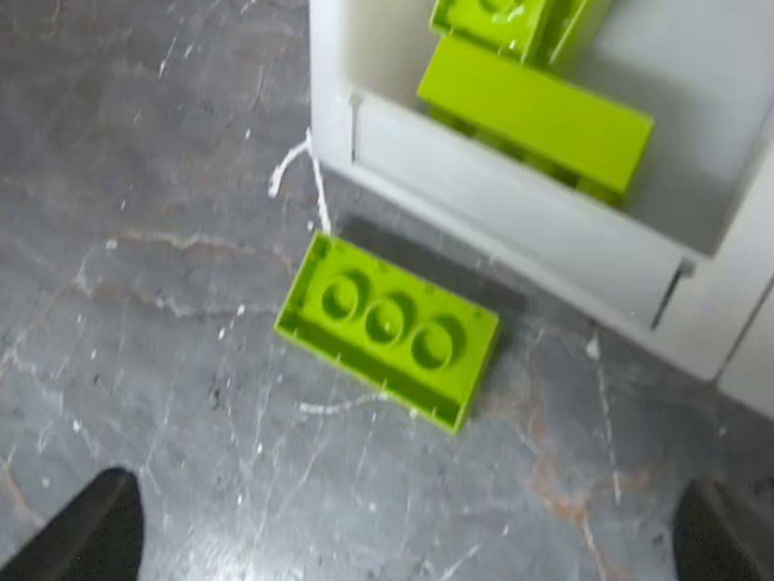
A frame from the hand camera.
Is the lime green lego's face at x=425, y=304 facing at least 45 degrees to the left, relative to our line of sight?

no

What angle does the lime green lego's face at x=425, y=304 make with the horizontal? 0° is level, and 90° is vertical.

7 degrees

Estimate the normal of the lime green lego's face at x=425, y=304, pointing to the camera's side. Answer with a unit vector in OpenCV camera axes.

x=-0.40, y=-0.03, z=-0.91

